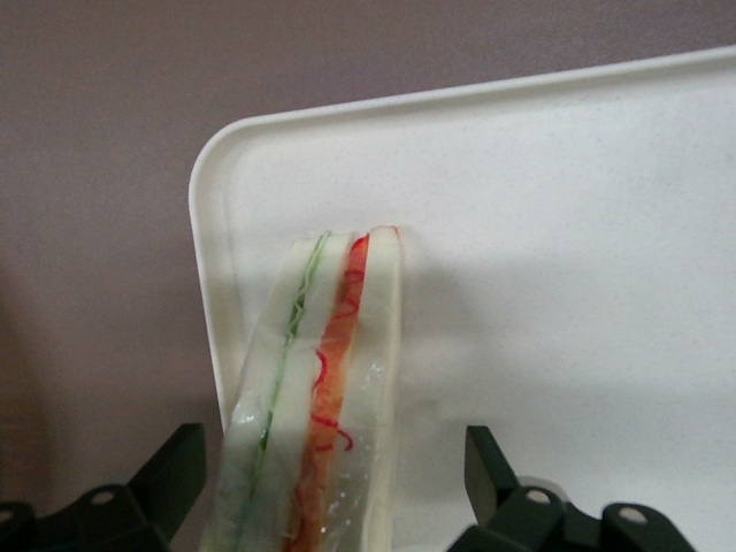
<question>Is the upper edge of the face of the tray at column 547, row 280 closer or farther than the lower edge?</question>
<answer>Closer</answer>
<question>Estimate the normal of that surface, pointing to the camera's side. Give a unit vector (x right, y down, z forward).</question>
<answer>[-0.24, 0.16, -0.96]</answer>
